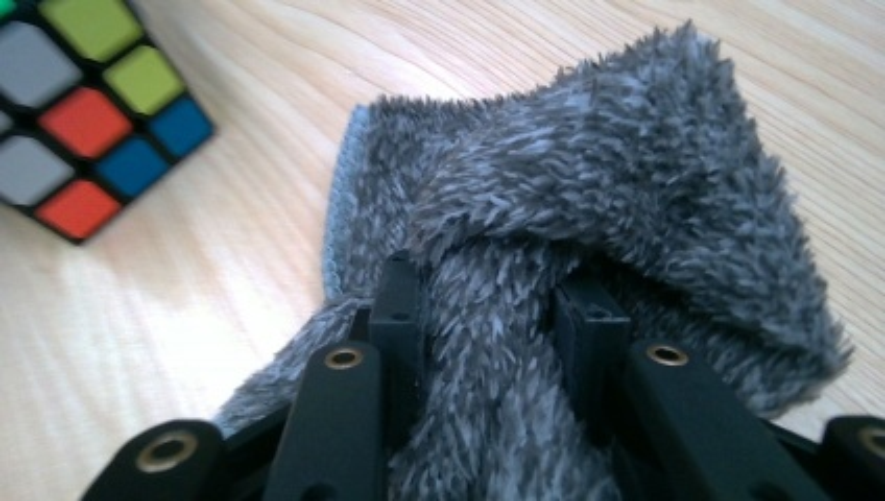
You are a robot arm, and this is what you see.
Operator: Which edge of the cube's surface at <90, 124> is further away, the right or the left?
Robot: the right edge
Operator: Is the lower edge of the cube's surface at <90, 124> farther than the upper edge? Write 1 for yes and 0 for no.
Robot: 1
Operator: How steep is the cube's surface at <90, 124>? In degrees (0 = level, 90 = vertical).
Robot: 79 degrees
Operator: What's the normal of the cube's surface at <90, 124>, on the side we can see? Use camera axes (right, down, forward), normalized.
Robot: [0.76, 0.45, -0.48]
